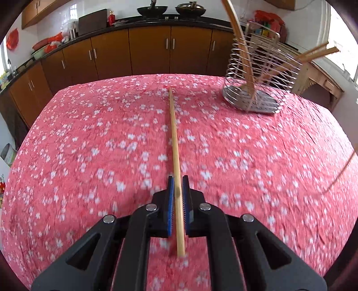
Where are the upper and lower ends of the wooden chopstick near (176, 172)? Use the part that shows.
(171, 86) and (183, 256)
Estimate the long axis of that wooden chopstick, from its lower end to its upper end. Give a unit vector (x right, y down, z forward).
(-0.07, -0.77, 0.63)
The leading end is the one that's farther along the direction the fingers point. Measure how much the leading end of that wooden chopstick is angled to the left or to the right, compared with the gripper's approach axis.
Left by 4°.
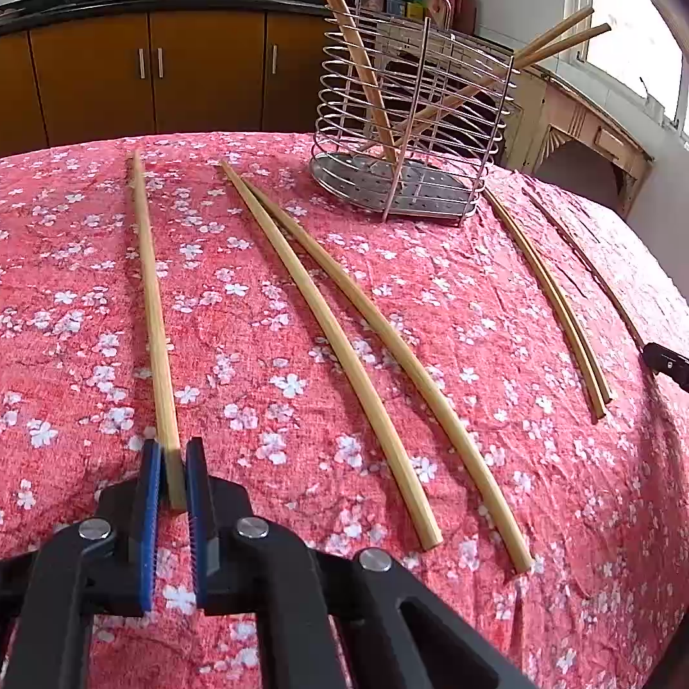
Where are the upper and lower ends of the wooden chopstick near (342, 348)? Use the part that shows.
(222, 162) and (433, 547)
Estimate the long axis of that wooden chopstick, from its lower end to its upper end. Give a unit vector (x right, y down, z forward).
(-0.43, -0.75, 0.50)
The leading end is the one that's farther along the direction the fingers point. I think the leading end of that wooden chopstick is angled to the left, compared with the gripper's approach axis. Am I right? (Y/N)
Y
